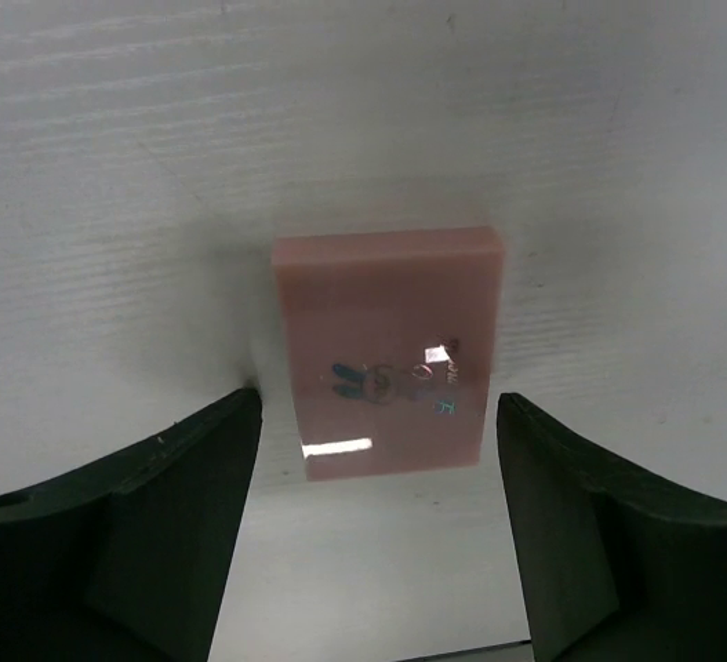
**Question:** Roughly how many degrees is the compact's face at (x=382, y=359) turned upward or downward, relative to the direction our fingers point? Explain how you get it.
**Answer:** Normal (right, down, forward): (0.10, 0.55, -0.83)
Fingers: (0.04, -0.76, 0.65)
Result: 16 deg up.

